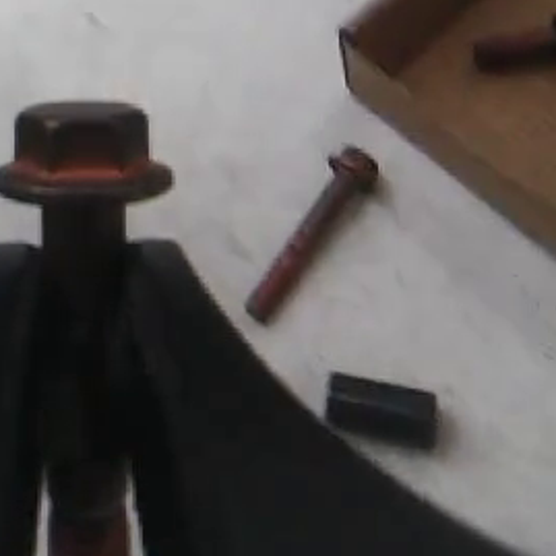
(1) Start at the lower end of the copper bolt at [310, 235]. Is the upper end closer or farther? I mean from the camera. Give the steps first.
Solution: Ends: upper [365, 152]; lower [253, 318]
Axis, lower to upper (right, down, forward): (0.56, -0.81, 0.19)
Result: Farther
